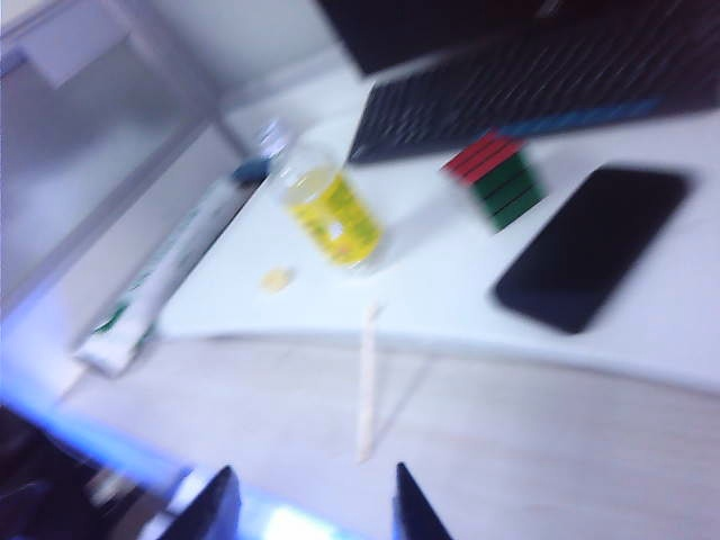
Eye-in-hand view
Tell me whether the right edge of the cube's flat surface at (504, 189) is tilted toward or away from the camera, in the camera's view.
Away.

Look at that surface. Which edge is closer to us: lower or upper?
Upper.

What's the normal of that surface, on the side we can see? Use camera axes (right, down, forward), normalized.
[0.32, 0.42, -0.85]

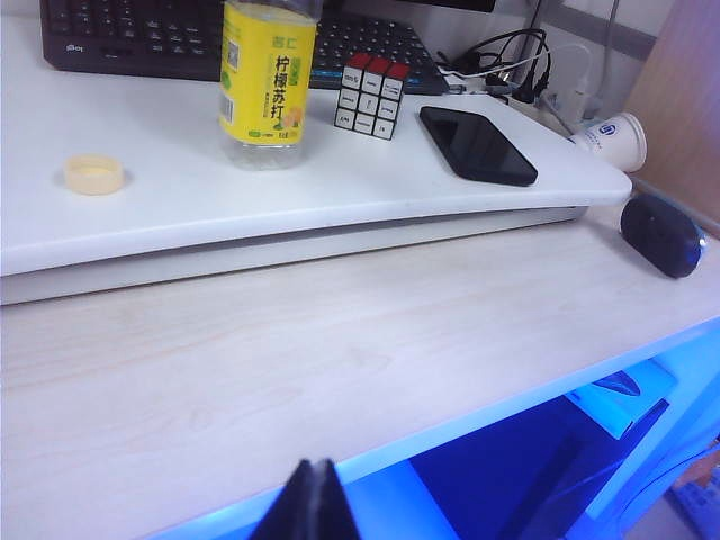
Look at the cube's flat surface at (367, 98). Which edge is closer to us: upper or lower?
Upper.

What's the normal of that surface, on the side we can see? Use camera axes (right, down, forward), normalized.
[-0.19, 0.56, -0.81]

